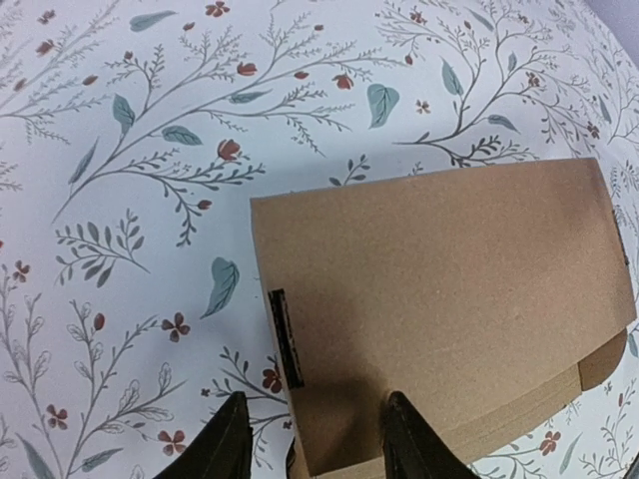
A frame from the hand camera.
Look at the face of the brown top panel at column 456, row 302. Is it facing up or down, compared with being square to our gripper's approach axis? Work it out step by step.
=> Normal (right, down, forward): [0.11, -0.28, -0.95]
Fingers: [0.00, -0.43, 0.90]
Result: Up
